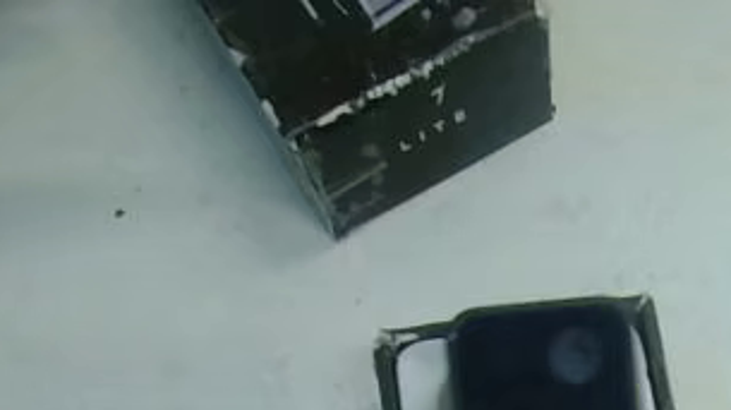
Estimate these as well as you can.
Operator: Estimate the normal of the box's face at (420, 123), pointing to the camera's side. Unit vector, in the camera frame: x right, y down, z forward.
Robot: (0.44, 0.61, -0.66)
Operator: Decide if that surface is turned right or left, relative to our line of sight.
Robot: Right.
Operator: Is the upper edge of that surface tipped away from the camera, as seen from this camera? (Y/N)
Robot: N
